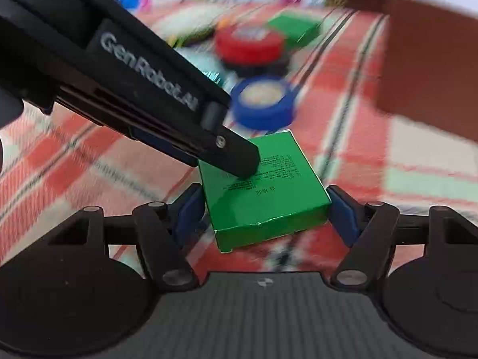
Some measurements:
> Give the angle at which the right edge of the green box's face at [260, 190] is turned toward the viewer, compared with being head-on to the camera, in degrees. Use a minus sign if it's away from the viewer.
2
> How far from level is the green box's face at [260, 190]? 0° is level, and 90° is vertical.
1 degree
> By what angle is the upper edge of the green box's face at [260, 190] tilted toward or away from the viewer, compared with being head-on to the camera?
38 degrees away
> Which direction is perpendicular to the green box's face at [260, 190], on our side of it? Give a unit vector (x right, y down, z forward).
[-0.08, -0.64, -0.76]
